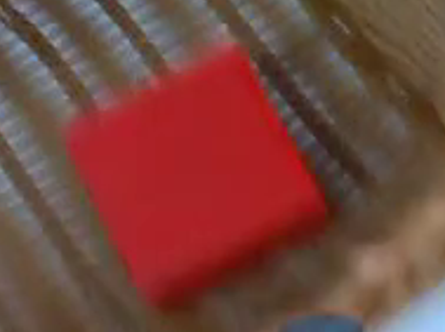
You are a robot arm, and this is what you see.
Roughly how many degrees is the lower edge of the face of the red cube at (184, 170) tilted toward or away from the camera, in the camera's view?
Toward the camera by 13°

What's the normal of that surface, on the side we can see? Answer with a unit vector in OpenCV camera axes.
(-0.12, -0.23, -0.97)

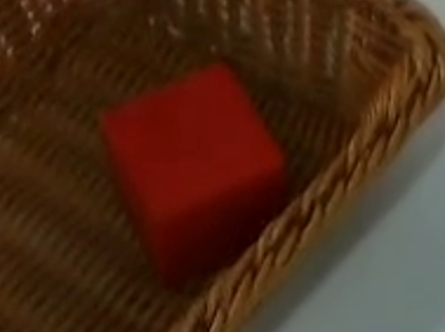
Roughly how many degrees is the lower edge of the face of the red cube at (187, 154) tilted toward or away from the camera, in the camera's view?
Toward the camera by 38°

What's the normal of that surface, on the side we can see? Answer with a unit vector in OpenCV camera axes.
(-0.08, -0.61, -0.79)

